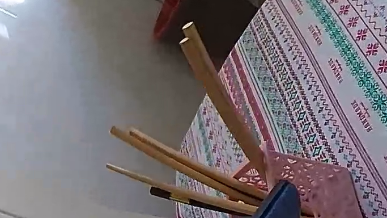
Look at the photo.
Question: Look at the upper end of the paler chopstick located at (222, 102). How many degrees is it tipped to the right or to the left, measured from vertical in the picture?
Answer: 30 deg left.

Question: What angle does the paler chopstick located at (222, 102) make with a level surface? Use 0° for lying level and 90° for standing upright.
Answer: 52 deg.

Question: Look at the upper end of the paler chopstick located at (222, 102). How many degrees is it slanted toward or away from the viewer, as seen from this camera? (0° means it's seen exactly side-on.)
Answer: 27 deg toward.

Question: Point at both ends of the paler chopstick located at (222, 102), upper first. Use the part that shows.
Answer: (183, 26) and (268, 174)

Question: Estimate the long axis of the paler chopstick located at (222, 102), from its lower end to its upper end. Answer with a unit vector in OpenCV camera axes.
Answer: (-0.51, -0.76, -0.40)

